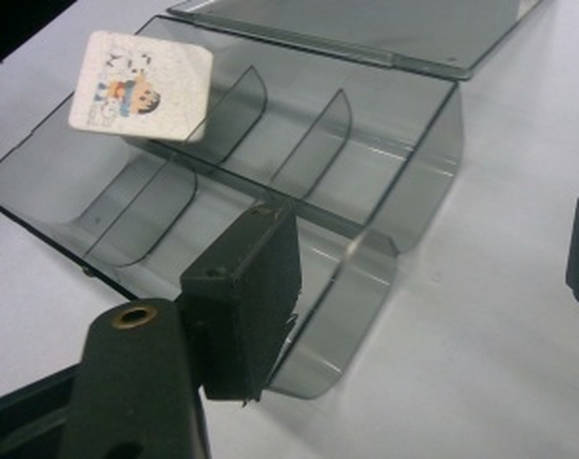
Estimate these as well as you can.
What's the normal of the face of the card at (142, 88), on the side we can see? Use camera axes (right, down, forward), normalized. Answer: x=-0.01, y=-0.31, z=-0.95
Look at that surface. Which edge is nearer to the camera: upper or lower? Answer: the lower edge
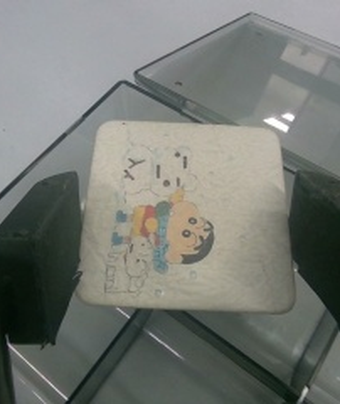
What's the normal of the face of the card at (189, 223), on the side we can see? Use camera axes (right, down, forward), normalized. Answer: x=0.05, y=-0.34, z=-0.94
